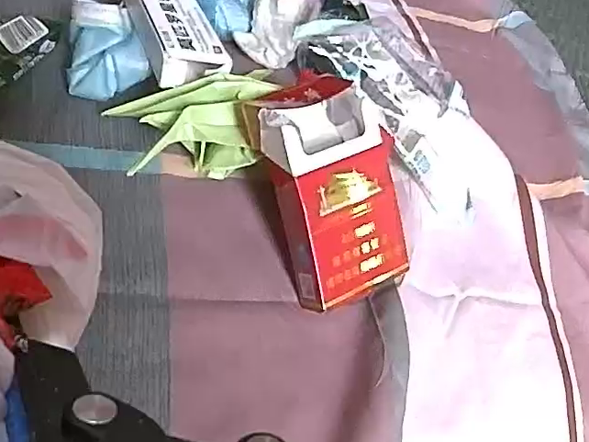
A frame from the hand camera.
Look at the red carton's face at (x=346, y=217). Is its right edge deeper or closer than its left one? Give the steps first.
Normal (right, down, forward): [0.46, 0.01, -0.89]
Result: deeper

